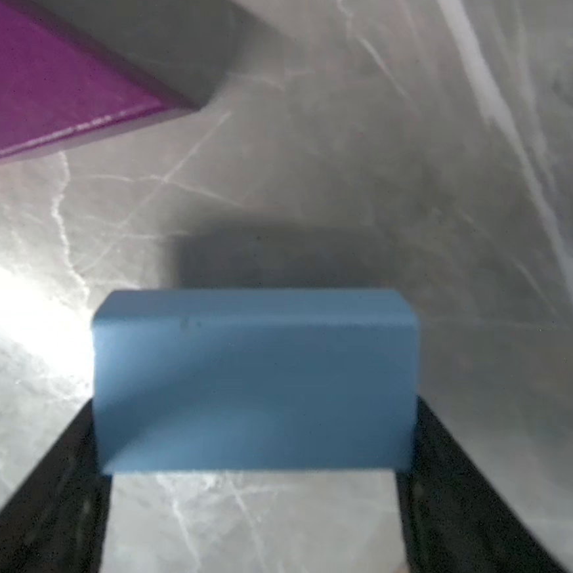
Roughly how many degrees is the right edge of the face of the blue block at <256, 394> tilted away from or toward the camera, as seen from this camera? Away from the camera by 5 degrees.
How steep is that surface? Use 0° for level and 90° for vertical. 4 degrees.
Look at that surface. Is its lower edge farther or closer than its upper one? Farther.
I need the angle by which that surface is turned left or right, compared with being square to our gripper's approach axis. Right by 2 degrees.
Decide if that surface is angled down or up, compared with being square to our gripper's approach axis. Up.
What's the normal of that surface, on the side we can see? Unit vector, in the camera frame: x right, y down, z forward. x=0.14, y=0.33, z=-0.93
